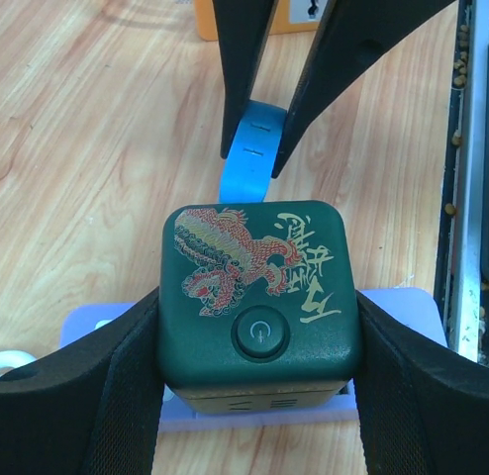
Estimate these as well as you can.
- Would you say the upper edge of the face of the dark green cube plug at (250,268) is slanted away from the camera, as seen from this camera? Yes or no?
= Yes.
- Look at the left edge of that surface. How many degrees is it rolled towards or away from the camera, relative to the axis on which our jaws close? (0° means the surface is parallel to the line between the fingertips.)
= 2 deg towards.
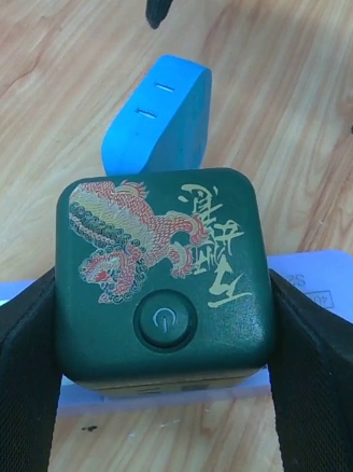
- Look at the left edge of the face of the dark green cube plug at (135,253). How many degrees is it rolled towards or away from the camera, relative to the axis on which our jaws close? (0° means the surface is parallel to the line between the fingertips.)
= 1 deg away.
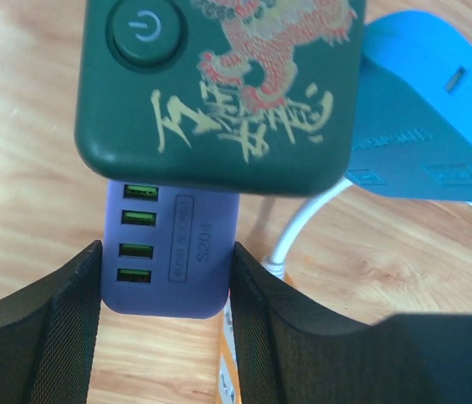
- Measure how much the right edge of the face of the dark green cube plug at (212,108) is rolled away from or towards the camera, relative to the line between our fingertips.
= 2 deg away.
